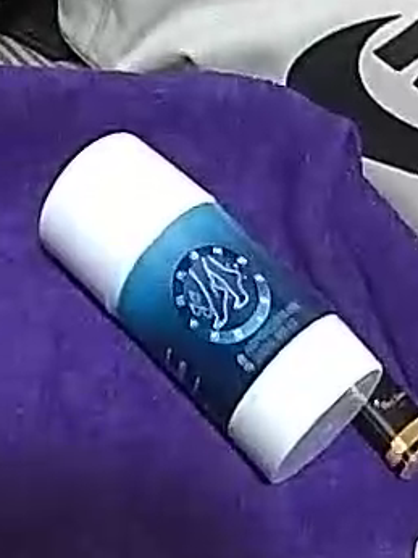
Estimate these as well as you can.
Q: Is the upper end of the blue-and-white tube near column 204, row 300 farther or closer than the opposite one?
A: Farther.
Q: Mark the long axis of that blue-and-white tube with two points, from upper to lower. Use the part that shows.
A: column 63, row 167 and column 333, row 445
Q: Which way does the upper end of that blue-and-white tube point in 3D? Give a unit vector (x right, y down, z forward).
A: (-0.69, -0.66, 0.32)
